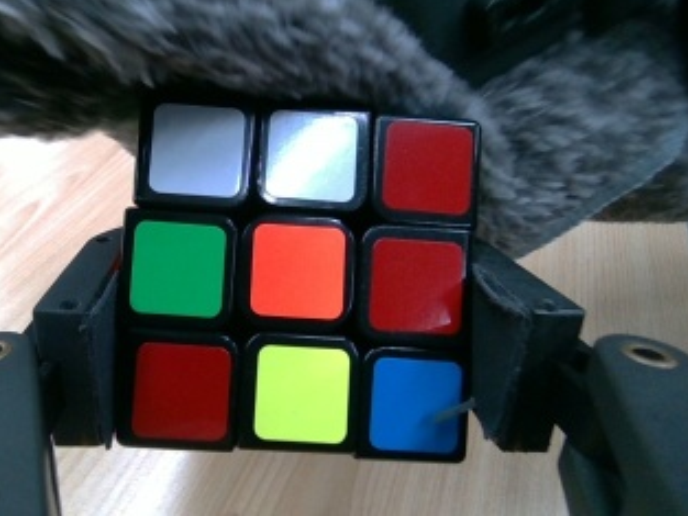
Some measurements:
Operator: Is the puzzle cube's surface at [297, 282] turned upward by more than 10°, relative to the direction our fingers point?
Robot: yes
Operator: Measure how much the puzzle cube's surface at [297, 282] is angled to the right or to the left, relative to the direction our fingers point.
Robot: 0°
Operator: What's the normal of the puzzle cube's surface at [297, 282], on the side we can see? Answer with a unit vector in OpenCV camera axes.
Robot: (0.23, -0.04, -0.97)
